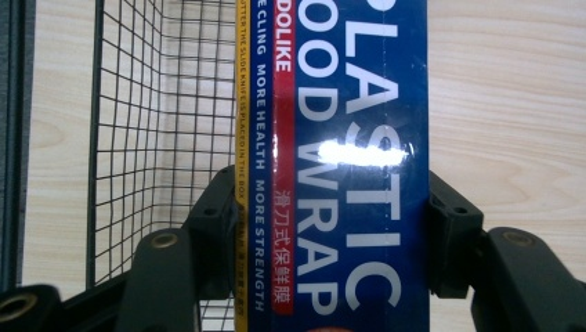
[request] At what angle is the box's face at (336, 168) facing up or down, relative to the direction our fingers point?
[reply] 19 degrees up
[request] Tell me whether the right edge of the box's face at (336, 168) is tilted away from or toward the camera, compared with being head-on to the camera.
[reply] away
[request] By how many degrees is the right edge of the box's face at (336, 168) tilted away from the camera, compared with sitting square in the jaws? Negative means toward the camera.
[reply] 5
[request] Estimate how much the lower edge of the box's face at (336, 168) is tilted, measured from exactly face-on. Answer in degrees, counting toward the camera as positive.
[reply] 1
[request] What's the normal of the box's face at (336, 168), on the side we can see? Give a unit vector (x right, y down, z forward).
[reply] (0.09, -0.03, -1.00)
